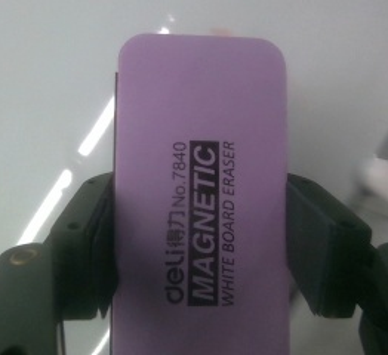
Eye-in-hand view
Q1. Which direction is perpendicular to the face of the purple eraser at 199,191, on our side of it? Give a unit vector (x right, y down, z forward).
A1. x=0.11, y=-0.05, z=-0.99

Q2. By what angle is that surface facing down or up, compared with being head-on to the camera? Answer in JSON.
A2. {"direction": "none", "degrees": 0}

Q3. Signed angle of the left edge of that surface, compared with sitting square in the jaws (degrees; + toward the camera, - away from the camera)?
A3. 1

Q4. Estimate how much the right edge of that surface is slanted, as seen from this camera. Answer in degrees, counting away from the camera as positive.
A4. 7

